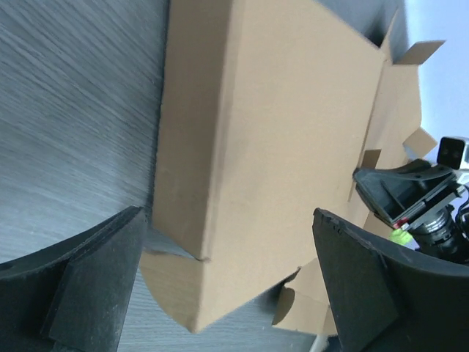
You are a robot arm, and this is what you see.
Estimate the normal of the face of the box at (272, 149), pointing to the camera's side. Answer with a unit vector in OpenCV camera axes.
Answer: (0.73, 0.25, -0.64)
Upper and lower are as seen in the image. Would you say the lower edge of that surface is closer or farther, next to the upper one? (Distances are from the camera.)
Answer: Farther.
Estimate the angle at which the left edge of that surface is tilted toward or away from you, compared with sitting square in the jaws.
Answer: Toward me by 46°.
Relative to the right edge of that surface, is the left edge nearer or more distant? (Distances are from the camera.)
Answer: Nearer.
